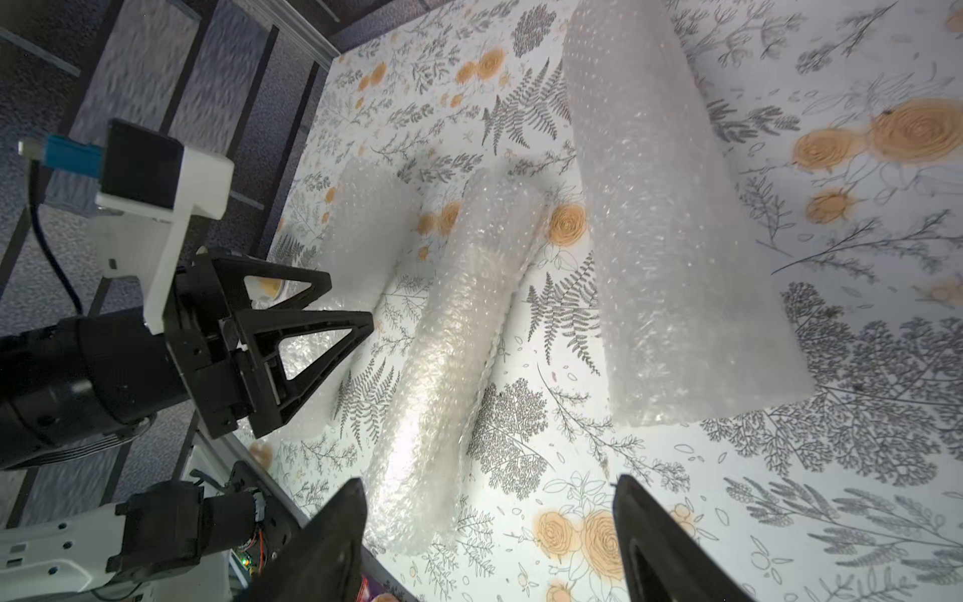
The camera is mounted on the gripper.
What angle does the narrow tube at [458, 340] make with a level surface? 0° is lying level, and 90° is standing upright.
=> 1°
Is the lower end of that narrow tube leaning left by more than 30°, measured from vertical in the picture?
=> no
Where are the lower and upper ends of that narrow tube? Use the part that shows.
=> [388, 552] and [518, 157]
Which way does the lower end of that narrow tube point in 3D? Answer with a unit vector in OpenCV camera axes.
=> x=-0.33, y=0.94, z=-0.09
